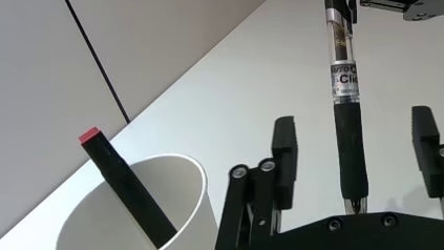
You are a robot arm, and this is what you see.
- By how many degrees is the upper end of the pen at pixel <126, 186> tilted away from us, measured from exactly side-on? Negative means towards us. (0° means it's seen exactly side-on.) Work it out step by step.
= Ends: upper <86, 132>; lower <167, 241>
Axis, lower to upper (right, down, forward): x=-0.60, y=-0.79, z=-0.13
Result: -6
